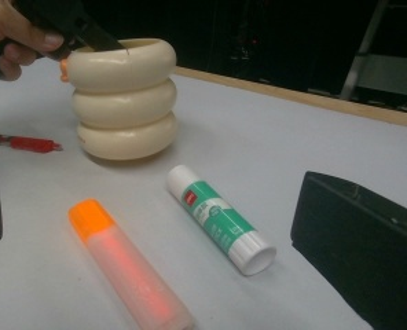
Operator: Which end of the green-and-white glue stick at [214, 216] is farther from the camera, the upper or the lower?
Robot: the upper end
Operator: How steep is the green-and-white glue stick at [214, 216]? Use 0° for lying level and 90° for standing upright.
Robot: 0°
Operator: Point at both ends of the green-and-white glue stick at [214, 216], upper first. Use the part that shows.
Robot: [170, 170] and [265, 268]
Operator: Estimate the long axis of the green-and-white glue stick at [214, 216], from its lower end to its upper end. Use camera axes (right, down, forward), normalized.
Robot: [-0.57, -0.51, 0.64]
